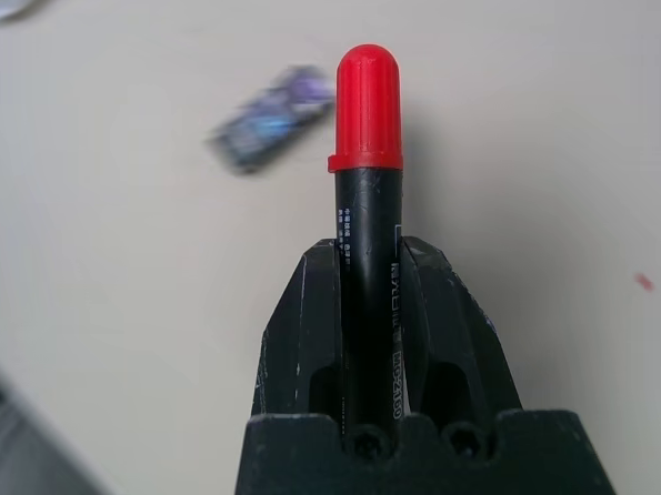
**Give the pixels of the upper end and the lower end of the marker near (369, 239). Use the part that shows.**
(364, 44) and (373, 437)

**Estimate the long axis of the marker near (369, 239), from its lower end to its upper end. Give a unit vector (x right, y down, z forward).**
(-0.02, -1.00, 0.00)

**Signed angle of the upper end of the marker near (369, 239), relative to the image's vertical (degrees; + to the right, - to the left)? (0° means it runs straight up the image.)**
-1

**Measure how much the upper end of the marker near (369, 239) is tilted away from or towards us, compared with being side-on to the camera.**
Away from us by 1°.

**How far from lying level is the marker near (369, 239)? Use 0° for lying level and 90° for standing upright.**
1°.

